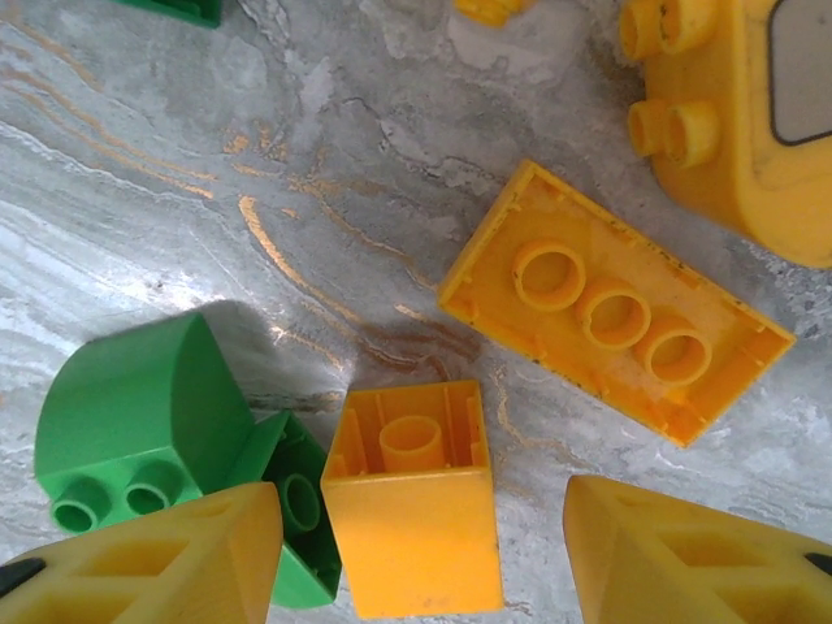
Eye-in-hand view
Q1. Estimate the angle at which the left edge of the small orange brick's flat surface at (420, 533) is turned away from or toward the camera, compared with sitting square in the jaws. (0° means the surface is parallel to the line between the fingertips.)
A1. Away by 2 deg.

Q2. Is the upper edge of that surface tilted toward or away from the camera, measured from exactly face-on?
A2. Toward.

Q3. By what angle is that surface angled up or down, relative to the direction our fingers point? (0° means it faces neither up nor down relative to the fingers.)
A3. Up by 3 deg.

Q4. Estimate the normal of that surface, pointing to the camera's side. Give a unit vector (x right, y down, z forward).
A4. x=-0.04, y=0.38, z=-0.92

